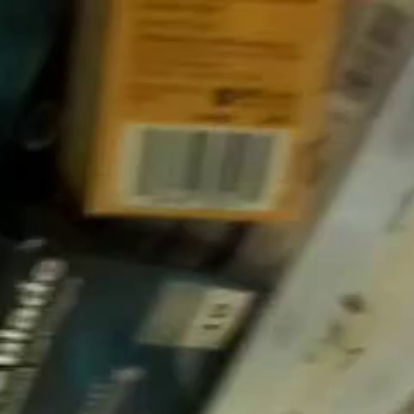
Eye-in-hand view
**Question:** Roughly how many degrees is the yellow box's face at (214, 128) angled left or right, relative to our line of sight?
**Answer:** 18 degrees right

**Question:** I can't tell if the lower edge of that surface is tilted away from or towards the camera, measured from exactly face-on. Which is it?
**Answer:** Away

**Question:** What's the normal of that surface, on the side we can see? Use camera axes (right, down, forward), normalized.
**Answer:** [0.29, 0.26, -0.92]

